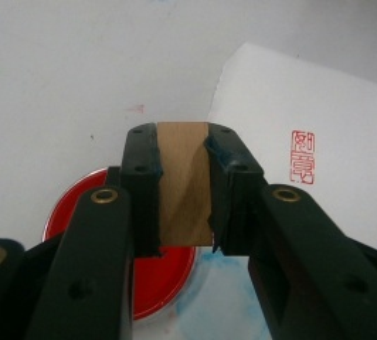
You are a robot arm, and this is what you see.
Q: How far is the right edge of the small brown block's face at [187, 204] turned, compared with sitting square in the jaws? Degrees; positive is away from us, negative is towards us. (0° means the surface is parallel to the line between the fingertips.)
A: 2
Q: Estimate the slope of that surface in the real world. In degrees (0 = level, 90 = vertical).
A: 24 deg
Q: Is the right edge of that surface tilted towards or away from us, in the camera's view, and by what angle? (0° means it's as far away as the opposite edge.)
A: 6 deg away
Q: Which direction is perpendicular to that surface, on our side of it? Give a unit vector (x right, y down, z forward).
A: [0.11, 0.06, -0.99]
